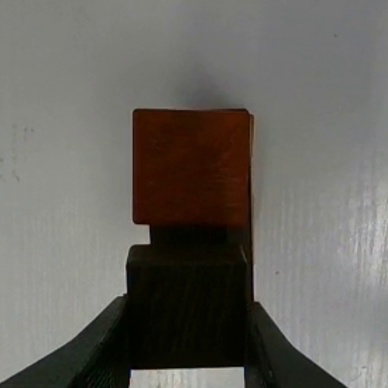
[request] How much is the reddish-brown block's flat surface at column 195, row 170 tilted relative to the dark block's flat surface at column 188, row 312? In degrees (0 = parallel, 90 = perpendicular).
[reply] 6 degrees
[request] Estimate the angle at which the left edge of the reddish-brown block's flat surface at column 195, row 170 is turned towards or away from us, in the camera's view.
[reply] 1 degree away from us
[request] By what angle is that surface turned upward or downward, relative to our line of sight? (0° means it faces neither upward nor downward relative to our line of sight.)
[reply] 3 degrees upward
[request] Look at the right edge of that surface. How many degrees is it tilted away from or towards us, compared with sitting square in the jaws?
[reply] 1 degree away from us
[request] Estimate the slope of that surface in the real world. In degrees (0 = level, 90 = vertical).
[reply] 9 degrees
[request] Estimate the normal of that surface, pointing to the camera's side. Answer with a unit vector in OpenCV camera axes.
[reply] [-0.02, -0.01, -1.00]
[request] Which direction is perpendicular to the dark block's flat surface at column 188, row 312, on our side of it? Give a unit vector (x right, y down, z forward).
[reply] [0.02, 0.08, -1.00]
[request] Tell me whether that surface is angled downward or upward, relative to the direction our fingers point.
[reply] Upward
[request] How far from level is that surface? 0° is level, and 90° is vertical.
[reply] 6 degrees
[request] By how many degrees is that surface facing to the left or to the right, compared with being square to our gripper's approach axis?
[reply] 5 degrees to the right
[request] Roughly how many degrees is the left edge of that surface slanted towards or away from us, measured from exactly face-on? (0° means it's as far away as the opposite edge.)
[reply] 1 degree towards us
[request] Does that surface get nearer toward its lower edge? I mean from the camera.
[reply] No
